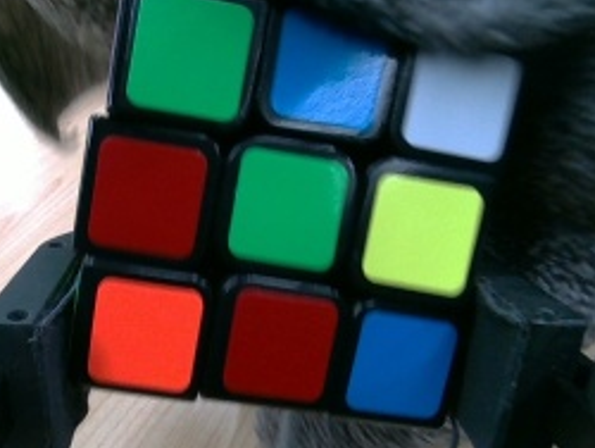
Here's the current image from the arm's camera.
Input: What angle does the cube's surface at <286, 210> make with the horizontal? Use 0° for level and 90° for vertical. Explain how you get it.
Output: Normal (right, down, forward): [0.15, 0.17, -0.97]
Up: [-0.01, -0.81, -0.58]
Result: 65°
